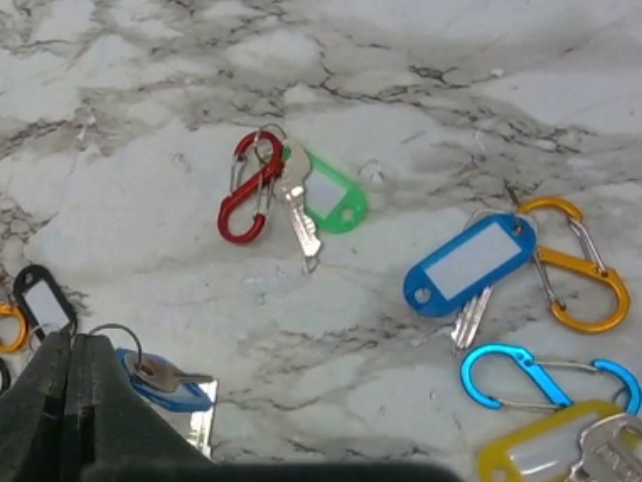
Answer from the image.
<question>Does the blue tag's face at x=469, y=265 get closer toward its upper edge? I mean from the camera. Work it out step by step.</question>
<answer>Normal (right, down, forward): (-0.34, -0.32, -0.88)
Result: No.</answer>
